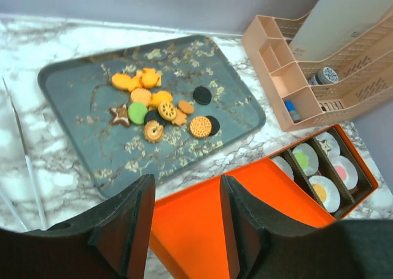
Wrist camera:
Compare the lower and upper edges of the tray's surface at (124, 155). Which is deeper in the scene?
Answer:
the upper edge
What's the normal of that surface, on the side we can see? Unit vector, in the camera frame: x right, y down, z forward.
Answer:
(0.36, -0.42, -0.83)
